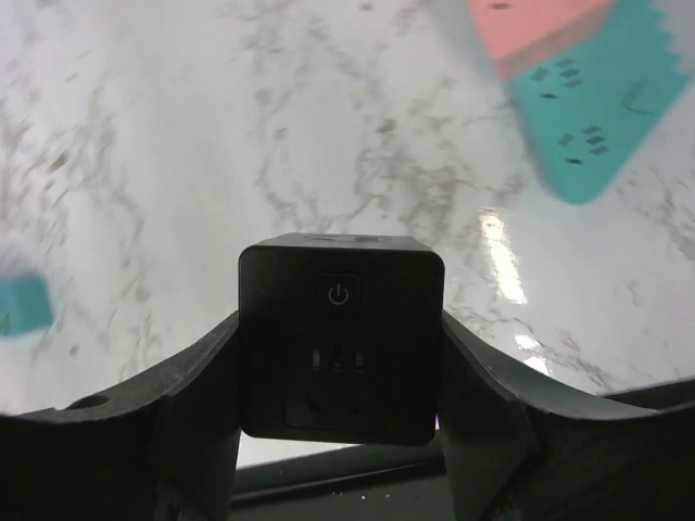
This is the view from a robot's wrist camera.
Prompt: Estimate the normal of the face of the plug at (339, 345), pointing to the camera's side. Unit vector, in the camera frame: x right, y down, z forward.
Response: [-0.03, 0.05, -1.00]

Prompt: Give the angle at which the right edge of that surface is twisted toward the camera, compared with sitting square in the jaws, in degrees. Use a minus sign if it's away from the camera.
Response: 2

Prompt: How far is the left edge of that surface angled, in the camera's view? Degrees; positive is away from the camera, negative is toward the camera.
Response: 3

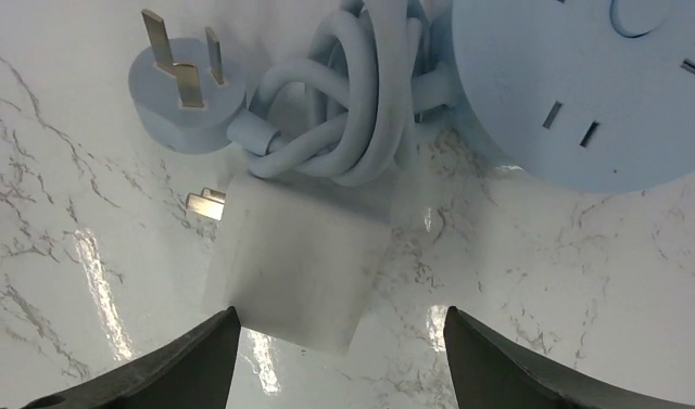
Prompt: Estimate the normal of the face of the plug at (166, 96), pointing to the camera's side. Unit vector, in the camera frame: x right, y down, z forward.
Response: [0.22, -0.41, -0.88]

